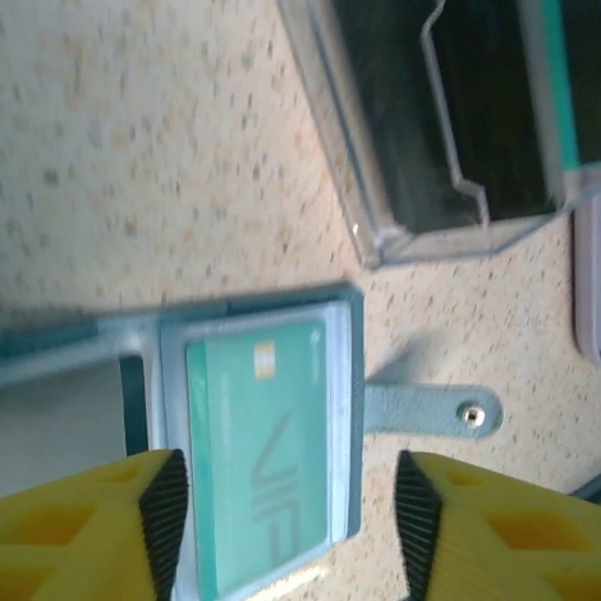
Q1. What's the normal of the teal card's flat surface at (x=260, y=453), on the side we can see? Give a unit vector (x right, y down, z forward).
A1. x=0.61, y=0.12, z=-0.78

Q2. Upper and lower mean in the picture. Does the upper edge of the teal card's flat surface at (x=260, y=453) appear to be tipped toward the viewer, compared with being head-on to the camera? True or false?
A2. True.

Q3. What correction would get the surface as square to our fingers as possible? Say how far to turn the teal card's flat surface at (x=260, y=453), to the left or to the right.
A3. Turn it left by 38°.

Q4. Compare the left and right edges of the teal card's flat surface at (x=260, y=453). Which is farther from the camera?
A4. Right.

